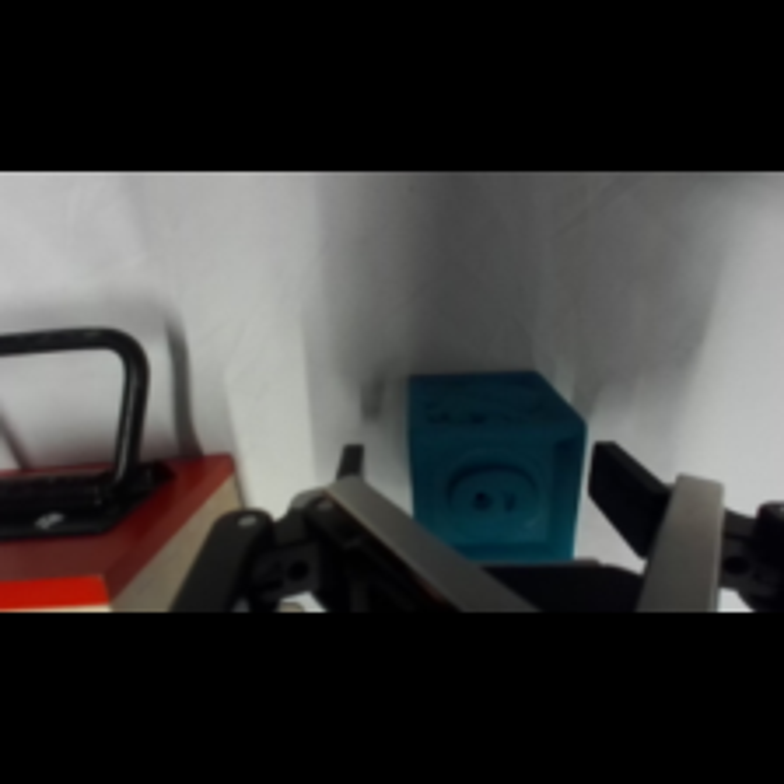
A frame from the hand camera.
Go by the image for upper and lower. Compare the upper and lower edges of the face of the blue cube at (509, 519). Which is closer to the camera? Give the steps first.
Normal (right, down, forward): x=-0.02, y=0.31, z=-0.95
Result: upper
